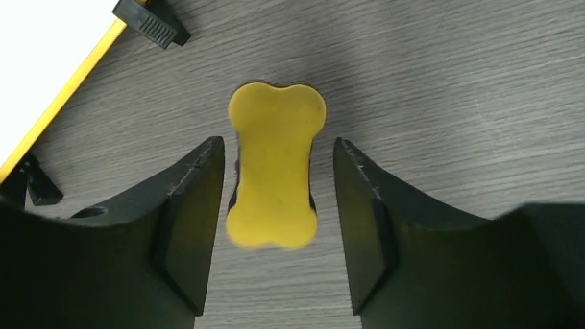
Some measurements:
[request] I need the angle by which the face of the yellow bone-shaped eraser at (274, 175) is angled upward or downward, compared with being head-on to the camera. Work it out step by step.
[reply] Normal (right, down, forward): [0.04, 0.33, -0.94]
Result: down by 21 degrees
